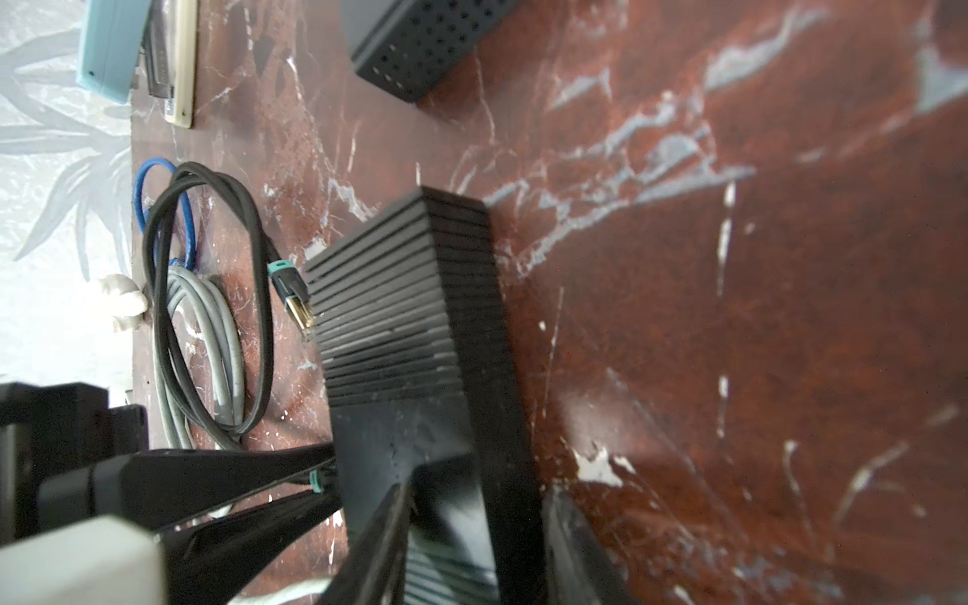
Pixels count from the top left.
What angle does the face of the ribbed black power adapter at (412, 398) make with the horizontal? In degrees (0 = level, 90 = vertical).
1 degree.

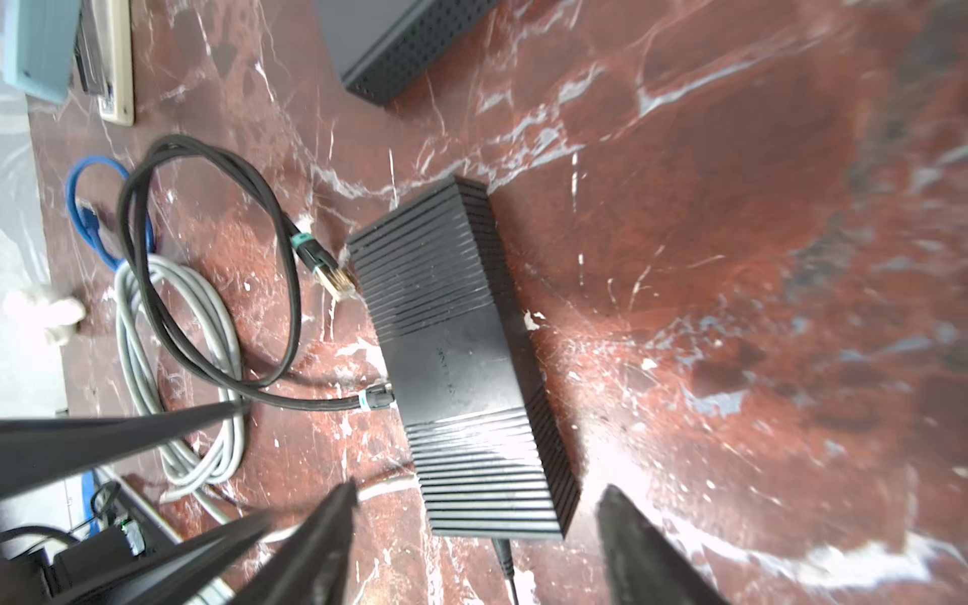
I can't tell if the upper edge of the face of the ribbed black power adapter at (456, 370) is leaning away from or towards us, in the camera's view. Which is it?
Towards.

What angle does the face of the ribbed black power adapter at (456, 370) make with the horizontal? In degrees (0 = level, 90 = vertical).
0 degrees.

